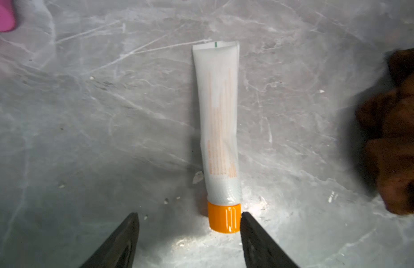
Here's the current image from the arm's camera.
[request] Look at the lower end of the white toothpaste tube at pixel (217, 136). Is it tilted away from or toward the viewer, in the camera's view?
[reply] toward
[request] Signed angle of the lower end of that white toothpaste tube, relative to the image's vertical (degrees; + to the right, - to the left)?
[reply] 7
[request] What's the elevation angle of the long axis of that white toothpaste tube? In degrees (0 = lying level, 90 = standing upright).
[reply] 6°
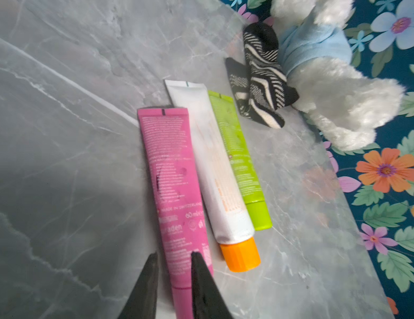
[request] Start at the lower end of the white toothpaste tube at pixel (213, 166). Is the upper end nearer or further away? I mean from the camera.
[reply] further away
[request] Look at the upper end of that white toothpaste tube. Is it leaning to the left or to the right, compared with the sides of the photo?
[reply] left
